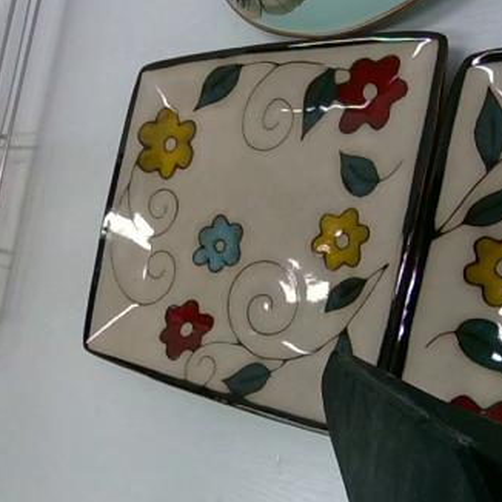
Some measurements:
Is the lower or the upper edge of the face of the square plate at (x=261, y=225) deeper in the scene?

the upper edge

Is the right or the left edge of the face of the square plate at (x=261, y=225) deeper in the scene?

the left edge

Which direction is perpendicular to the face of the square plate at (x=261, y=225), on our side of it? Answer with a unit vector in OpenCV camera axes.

(-0.50, -0.18, -0.85)

